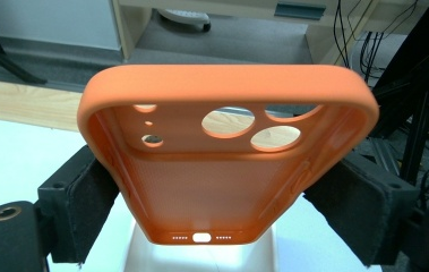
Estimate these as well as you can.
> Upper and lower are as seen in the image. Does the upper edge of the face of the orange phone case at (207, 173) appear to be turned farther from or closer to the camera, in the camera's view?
closer
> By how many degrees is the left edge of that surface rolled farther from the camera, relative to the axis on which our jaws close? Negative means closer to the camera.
0
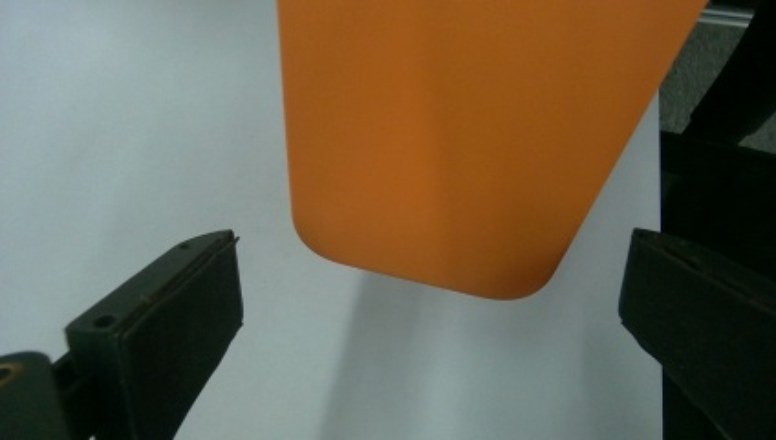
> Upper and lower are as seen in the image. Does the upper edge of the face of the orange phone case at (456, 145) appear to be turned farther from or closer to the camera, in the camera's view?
closer
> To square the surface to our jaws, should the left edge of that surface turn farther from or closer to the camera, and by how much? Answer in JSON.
{"turn": "closer", "degrees": 13}
